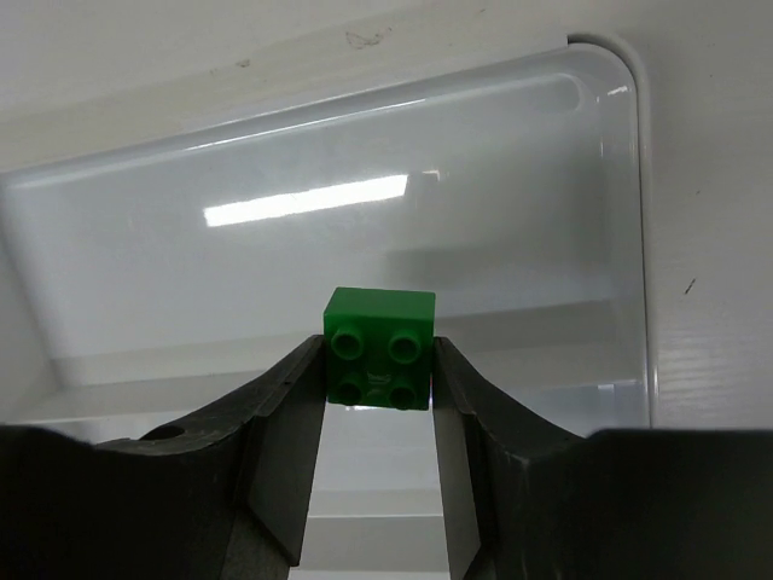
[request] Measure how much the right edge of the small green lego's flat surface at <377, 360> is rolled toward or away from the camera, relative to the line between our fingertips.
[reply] 5 degrees toward the camera
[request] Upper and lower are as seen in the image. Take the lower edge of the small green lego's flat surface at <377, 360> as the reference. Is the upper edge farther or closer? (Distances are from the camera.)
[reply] closer
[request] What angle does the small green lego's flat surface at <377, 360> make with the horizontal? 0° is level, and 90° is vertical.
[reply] 4 degrees
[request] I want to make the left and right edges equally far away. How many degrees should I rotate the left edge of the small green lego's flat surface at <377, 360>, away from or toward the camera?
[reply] turn it 8 degrees toward the camera
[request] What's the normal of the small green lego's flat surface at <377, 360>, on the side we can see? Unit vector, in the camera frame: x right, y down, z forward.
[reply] [-0.11, 0.31, -0.95]
